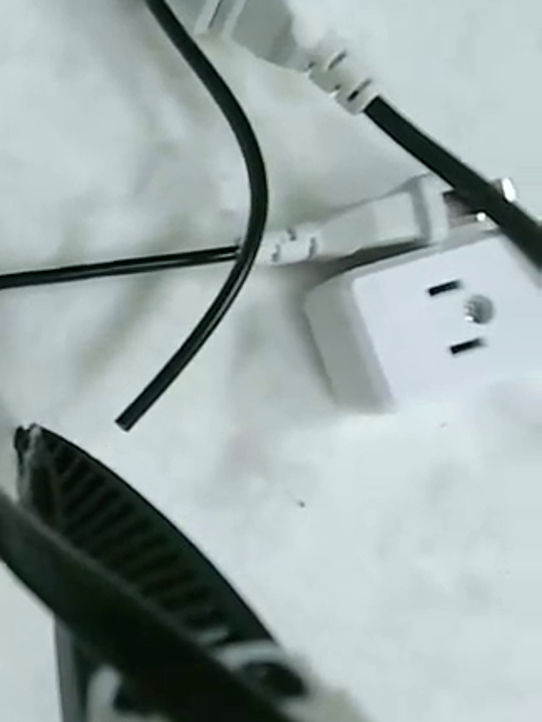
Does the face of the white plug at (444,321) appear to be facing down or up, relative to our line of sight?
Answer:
Up.
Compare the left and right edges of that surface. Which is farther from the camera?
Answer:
Right.
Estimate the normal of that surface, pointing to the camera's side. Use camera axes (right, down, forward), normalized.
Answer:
x=0.30, y=-0.25, z=-0.92
